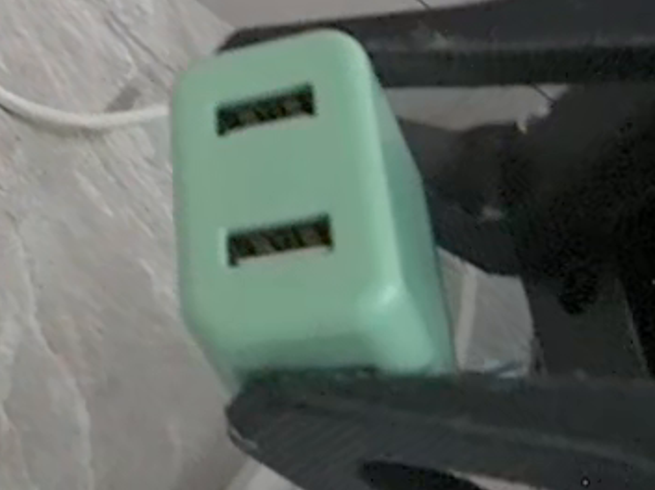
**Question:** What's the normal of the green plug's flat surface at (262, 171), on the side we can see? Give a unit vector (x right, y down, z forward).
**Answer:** (-0.17, -0.48, -0.86)

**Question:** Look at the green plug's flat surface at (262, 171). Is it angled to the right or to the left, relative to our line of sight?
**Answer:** left

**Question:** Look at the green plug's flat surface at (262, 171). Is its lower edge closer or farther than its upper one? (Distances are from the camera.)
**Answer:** closer

